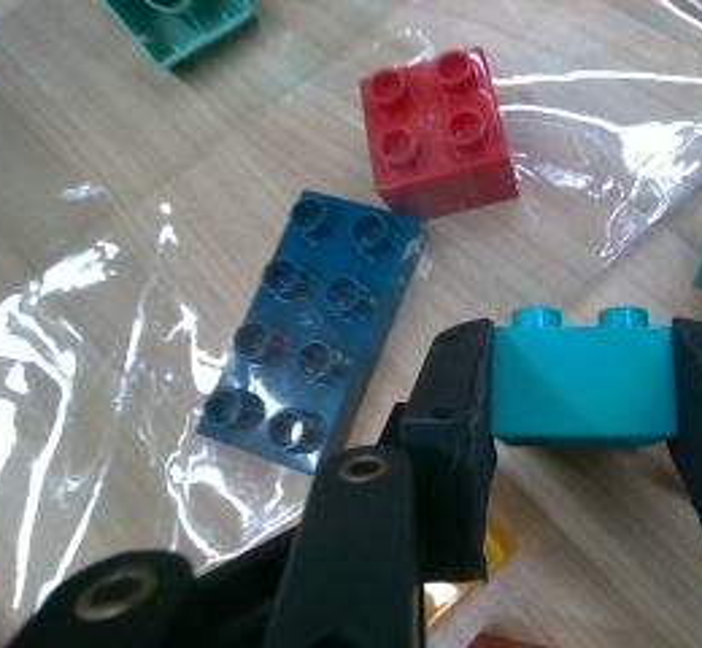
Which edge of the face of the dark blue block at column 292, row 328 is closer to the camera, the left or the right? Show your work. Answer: Normal (right, down, forward): (-0.32, -0.25, -0.91)
Result: The right edge
